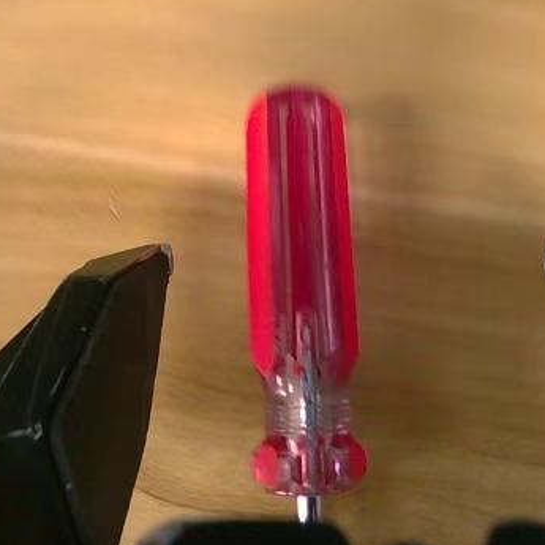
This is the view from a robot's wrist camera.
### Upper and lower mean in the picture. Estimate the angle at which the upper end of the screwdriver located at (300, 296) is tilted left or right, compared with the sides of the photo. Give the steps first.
Ends: upper (295, 87); lower (307, 522)
Result: left by 2°

